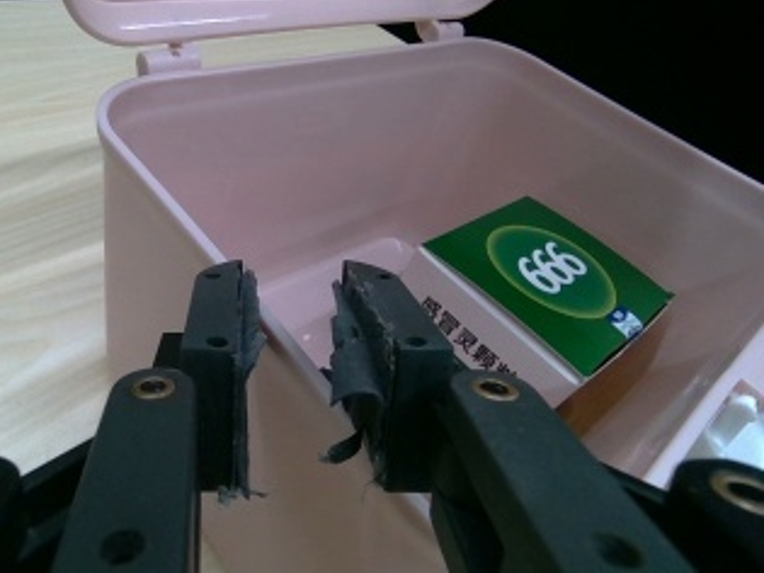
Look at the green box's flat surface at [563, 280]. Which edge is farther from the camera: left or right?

The right edge.

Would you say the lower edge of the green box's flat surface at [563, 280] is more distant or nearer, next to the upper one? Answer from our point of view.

Nearer.

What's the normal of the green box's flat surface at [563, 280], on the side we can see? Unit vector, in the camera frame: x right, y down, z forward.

x=0.33, y=-0.67, z=-0.67

